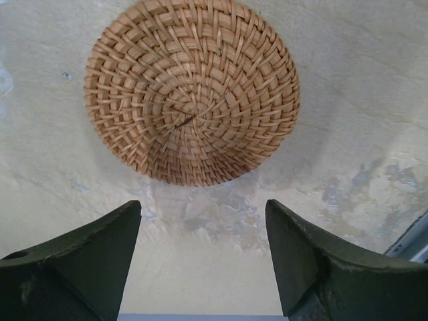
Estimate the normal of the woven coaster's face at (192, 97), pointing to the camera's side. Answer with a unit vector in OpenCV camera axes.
[-0.01, 0.63, -0.77]
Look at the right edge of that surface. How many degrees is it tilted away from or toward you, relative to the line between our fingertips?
0°
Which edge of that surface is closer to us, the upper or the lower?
Upper
